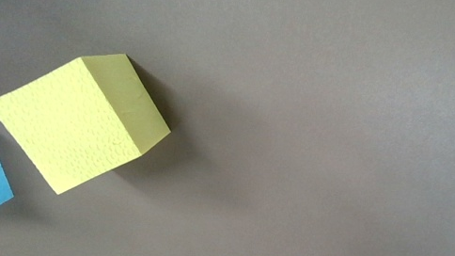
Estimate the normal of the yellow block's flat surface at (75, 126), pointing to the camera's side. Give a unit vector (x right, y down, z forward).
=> x=-0.15, y=0.20, z=-0.97
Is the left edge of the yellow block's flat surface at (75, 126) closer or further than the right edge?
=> further
